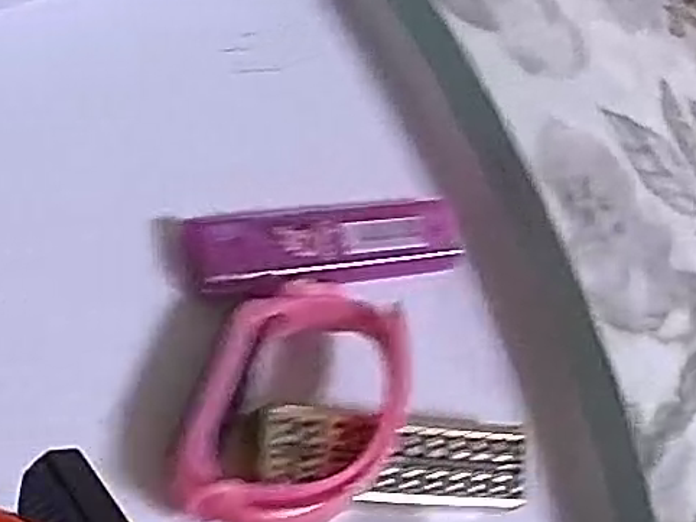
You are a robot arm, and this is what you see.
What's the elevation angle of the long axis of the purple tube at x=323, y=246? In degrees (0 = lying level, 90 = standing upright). 1°
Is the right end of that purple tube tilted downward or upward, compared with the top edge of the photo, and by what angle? Up by 5°
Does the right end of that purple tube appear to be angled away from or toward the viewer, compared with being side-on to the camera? Away
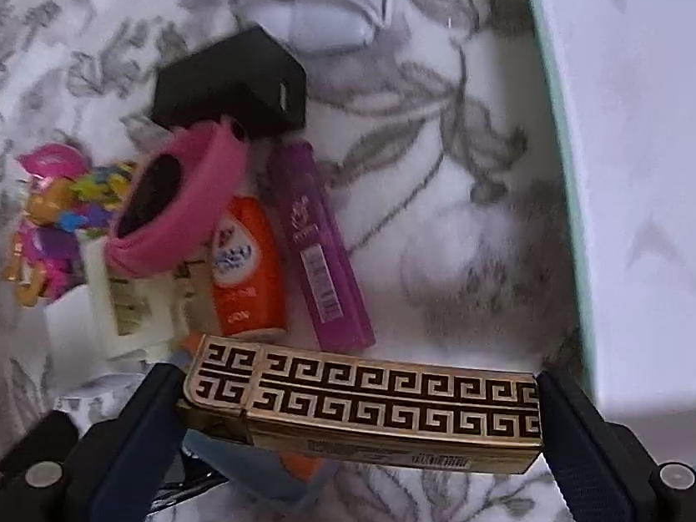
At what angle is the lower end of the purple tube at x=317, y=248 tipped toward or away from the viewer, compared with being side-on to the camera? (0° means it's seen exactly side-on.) Toward by 21°
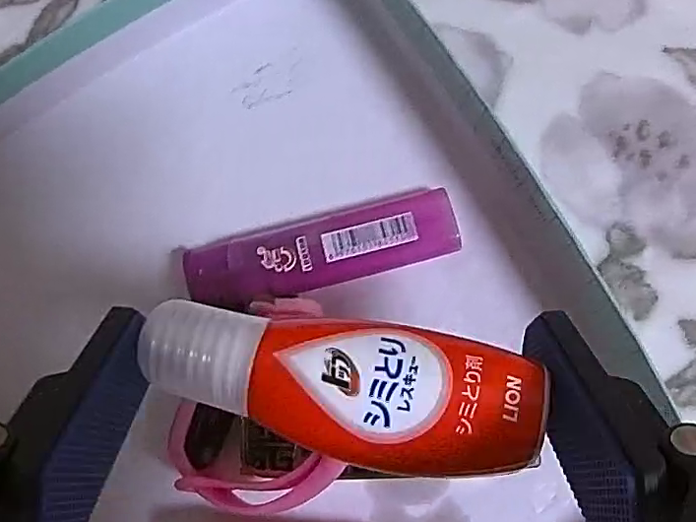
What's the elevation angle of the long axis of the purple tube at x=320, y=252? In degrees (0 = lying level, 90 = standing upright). 0°
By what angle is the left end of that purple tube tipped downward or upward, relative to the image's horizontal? Down by 14°
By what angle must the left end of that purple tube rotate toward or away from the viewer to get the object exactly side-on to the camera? Turn it toward the viewer by 4°
